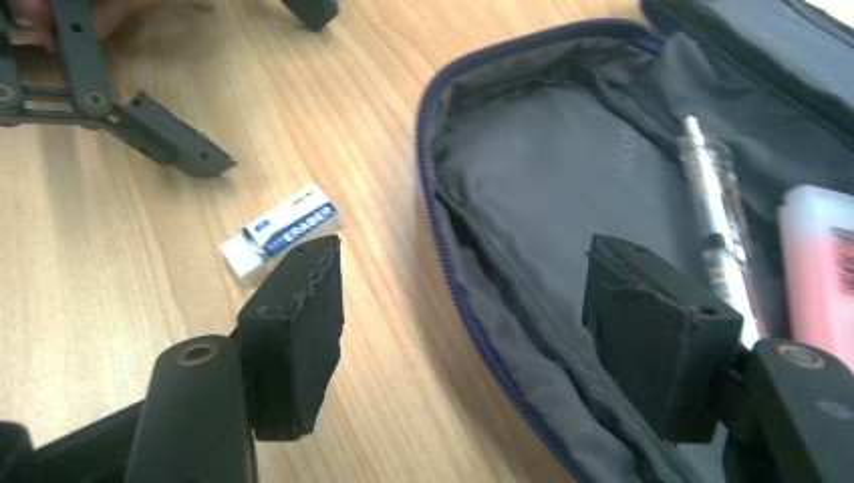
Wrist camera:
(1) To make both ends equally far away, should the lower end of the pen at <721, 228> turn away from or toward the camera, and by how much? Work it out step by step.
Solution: Ends: lower <748, 347>; upper <694, 114>
Axis, upper to lower (right, down, forward): x=-0.04, y=0.93, z=-0.37
Result: Turn it away from the camera by 22 deg
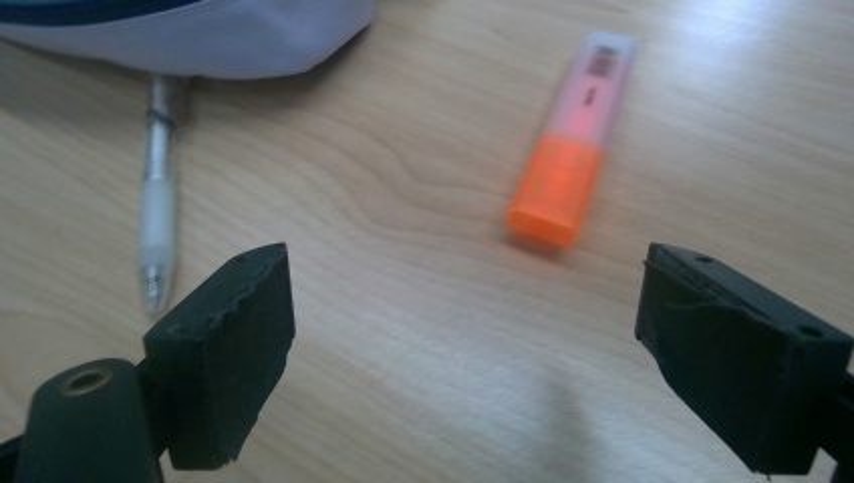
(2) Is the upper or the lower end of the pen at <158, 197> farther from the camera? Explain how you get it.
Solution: Ends: lower <152, 317>; upper <165, 74>
Axis, upper to lower (right, down, forward): x=0.28, y=0.81, z=-0.52
Result: Upper
